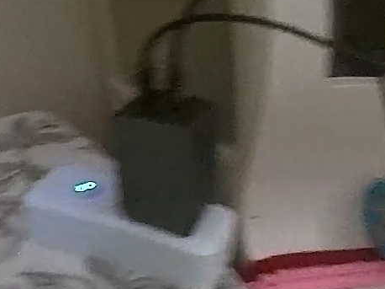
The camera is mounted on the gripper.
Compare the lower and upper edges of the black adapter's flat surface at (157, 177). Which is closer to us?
upper
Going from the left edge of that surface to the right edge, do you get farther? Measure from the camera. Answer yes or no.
no
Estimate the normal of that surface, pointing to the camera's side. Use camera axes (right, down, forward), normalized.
x=-0.29, y=0.45, z=-0.85
